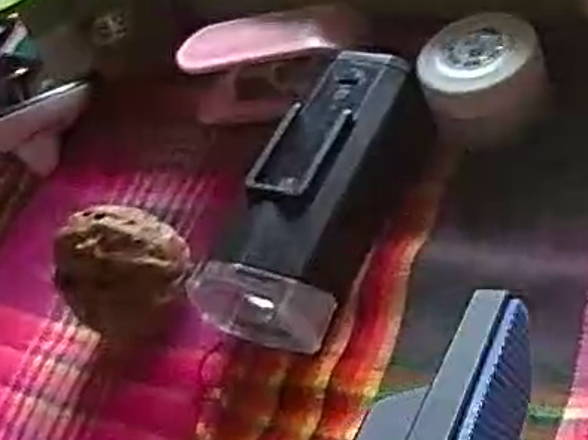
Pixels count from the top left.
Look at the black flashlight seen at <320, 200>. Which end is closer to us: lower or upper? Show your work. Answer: Ends: upper <400, 56>; lower <245, 345>
Axis, lower to upper (right, down, forward): (0.44, -0.77, 0.46)
Result: the lower end
